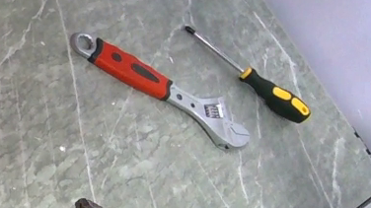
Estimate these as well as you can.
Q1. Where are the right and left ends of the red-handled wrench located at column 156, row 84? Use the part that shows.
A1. column 250, row 139 and column 71, row 36

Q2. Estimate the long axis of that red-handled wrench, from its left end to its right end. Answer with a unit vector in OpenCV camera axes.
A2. [0.74, 0.48, 0.48]

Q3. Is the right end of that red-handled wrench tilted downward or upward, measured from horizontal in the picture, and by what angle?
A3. 30 degrees down

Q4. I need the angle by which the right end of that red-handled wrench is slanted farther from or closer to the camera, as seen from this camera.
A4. 26 degrees farther

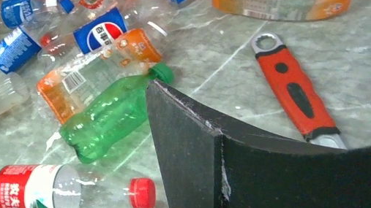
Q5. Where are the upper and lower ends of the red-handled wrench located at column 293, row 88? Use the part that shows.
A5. column 260, row 33 and column 331, row 152

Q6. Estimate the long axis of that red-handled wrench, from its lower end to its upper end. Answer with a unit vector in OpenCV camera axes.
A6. [-0.24, -0.86, 0.45]

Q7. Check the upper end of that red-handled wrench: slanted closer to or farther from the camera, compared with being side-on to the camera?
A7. farther

